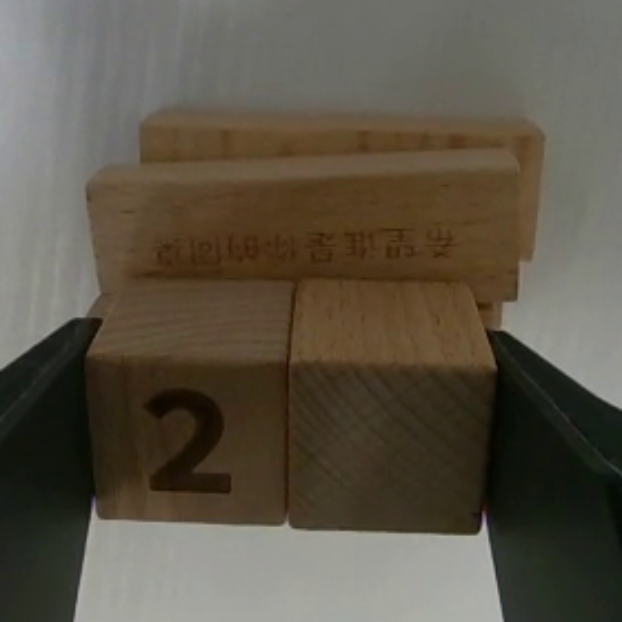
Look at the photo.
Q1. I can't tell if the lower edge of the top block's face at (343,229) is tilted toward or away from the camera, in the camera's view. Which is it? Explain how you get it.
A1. Normal (right, down, forward): (-0.03, 0.39, -0.92)
Result: Away from the camera.

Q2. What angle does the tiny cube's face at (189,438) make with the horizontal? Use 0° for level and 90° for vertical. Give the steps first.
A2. Normal (right, down, forward): (-0.04, 0.39, -0.92)
Up: (-0.06, 0.41, -0.91)
Result: 2°.

